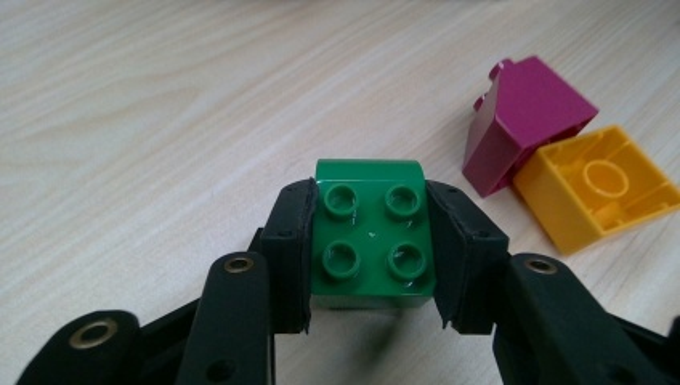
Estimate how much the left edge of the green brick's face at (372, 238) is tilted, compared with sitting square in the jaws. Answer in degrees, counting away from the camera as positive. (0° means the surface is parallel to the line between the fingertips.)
-1

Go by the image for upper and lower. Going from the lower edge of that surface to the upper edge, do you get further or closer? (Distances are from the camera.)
further

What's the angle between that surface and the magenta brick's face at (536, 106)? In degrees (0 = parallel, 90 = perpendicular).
3 degrees

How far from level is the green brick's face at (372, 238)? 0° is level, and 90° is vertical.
1 degree

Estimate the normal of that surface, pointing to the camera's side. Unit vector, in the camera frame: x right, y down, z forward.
x=0.02, y=-0.47, z=-0.88

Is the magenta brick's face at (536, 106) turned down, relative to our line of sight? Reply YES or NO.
NO

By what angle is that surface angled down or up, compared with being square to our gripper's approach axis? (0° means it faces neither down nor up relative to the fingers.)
44 degrees up

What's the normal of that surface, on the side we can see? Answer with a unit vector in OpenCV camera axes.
x=-0.01, y=-0.45, z=-0.89

